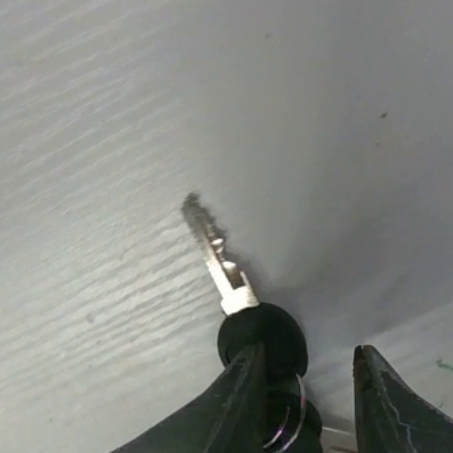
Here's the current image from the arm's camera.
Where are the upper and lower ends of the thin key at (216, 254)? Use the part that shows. (187, 195) and (245, 311)
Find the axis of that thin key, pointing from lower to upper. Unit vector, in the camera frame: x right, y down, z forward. [-0.42, -0.89, -0.17]
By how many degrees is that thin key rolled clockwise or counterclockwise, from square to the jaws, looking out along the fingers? Counterclockwise by 26 degrees
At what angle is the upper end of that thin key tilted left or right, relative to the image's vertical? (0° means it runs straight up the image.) Left by 26 degrees
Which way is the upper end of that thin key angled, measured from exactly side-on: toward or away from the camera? Toward
